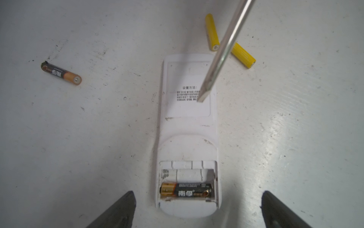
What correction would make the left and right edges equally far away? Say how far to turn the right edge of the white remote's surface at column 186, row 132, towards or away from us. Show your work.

Normal (right, down, forward): x=-0.13, y=-0.33, z=-0.93
Result: Turn it away from us by 6°

